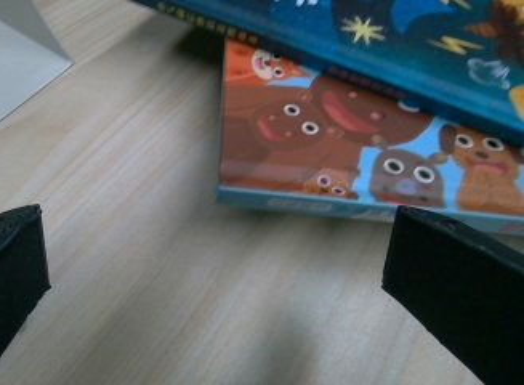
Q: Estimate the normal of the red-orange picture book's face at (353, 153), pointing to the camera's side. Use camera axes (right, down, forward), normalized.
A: (0.21, -0.51, -0.83)
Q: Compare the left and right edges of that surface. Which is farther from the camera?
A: Right
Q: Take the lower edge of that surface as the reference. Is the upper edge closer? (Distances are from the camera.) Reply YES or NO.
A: NO
